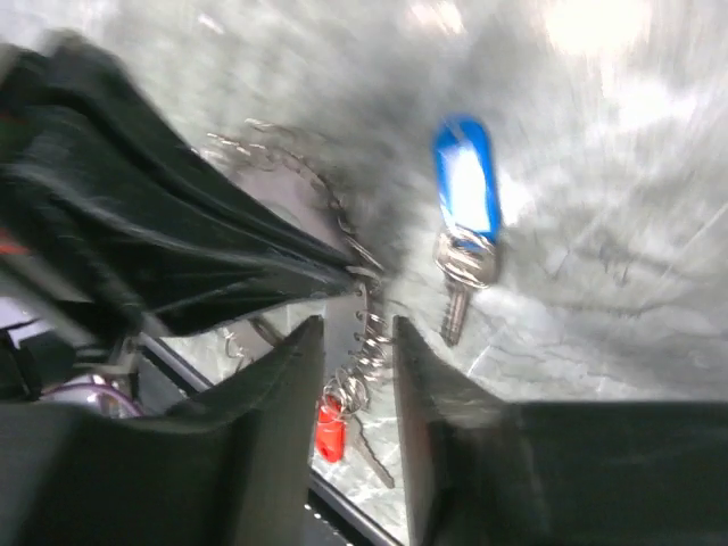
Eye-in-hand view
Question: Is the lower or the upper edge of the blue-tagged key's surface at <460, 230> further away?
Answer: Lower

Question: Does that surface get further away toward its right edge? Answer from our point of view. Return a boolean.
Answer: False

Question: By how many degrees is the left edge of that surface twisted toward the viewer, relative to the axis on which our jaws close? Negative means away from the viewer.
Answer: -40

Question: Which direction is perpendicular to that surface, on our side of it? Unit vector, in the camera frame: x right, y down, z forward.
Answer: [-0.67, 0.32, -0.67]

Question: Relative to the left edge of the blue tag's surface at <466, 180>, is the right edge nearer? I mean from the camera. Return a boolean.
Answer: True

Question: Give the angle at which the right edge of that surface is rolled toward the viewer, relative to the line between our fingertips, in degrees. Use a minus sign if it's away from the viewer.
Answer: 39

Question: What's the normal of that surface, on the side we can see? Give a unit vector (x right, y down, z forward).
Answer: [-0.66, 0.27, -0.70]

